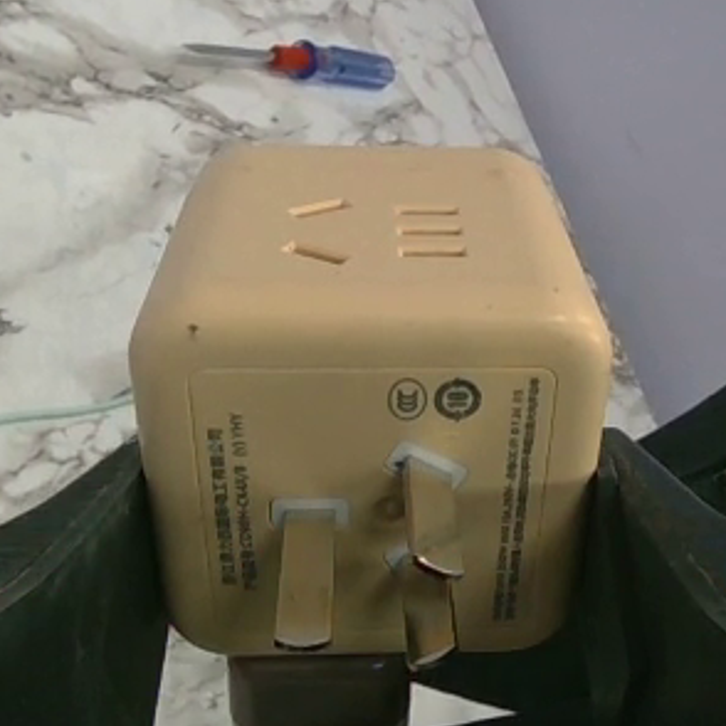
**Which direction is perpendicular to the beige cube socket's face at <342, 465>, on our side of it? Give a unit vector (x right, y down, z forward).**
[0.02, 0.51, -0.86]

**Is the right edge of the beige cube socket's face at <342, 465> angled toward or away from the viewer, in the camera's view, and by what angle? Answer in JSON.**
{"direction": "none", "degrees": 0}

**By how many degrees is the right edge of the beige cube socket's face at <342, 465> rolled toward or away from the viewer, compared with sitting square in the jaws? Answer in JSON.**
{"direction": "away", "degrees": 4}

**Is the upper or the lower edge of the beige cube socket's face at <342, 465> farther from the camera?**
lower

